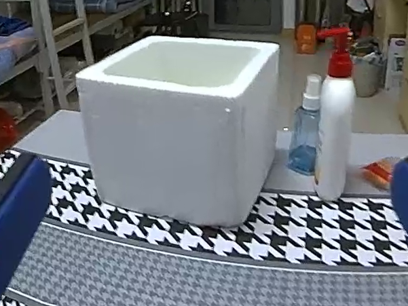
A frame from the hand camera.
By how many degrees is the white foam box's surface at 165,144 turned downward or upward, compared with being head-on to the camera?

33° downward.

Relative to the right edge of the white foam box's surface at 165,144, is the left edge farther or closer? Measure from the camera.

Farther.

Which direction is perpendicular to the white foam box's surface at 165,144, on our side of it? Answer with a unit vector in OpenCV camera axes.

[-0.35, 0.51, -0.79]

